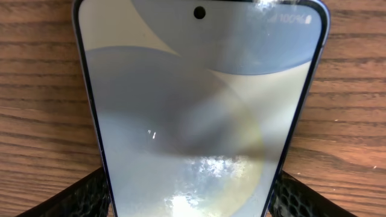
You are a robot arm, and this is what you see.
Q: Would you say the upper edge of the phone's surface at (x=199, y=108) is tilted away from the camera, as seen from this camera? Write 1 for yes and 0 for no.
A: 0
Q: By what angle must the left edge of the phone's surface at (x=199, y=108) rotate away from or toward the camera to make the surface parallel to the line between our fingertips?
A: Turn it 2° toward the camera.
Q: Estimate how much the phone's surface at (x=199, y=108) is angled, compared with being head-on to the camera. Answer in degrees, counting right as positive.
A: -1
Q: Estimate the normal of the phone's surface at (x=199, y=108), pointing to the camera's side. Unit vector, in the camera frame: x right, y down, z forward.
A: (-0.05, 0.44, -0.90)
